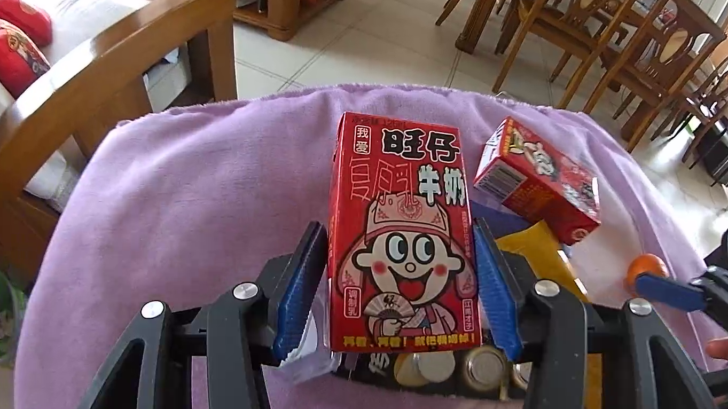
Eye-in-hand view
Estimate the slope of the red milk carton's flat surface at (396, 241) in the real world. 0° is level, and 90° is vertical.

10°

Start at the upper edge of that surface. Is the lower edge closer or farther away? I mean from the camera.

closer

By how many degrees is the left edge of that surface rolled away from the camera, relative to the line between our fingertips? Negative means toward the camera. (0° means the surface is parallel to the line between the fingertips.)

-9

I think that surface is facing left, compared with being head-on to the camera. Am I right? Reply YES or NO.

NO

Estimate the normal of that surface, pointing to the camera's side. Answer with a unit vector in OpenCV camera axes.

(0.08, -0.35, -0.93)

